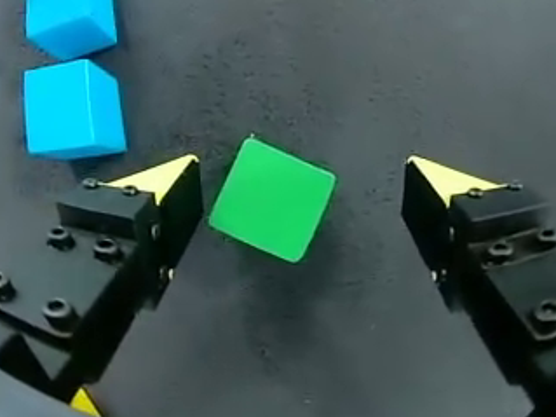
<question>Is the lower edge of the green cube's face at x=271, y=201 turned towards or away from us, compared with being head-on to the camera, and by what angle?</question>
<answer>Away from us by 5 degrees</answer>
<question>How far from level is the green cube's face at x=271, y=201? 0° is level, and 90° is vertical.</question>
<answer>1 degree</answer>
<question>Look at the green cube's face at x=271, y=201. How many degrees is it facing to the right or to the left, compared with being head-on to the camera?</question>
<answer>0 degrees</answer>
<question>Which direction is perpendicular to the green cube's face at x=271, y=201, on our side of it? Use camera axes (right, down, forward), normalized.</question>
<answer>x=0.02, y=0.11, z=-0.99</answer>
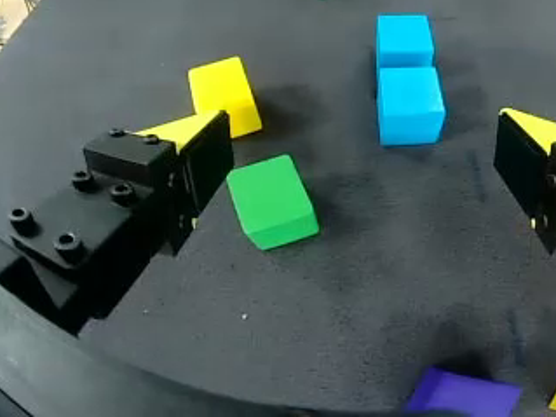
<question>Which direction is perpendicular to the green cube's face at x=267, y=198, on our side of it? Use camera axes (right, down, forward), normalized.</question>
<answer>x=-0.16, y=-0.32, z=-0.93</answer>
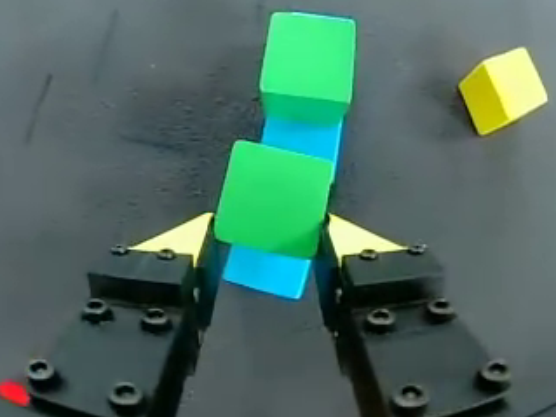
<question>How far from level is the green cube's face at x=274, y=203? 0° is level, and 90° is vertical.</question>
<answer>1 degree</answer>
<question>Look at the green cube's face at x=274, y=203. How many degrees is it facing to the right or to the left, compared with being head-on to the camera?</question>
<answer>To the left by 1 degree</answer>
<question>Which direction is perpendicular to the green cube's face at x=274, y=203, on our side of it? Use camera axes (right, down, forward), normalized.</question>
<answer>x=-0.01, y=-0.02, z=-1.00</answer>
